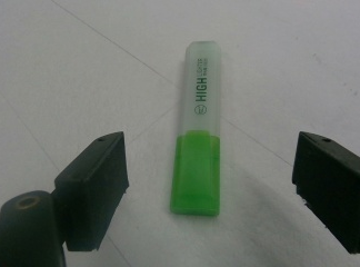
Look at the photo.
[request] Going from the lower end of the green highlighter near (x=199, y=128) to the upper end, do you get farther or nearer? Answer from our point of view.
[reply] farther
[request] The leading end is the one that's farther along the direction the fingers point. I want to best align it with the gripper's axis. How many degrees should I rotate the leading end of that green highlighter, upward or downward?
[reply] turn it 40° downward
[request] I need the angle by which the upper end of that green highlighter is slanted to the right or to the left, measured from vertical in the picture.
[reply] 2° to the right
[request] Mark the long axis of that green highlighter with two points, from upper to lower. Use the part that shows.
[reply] (x=201, y=41) and (x=196, y=215)
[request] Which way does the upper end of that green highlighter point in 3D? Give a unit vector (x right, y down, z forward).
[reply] (0.07, -0.84, 0.54)
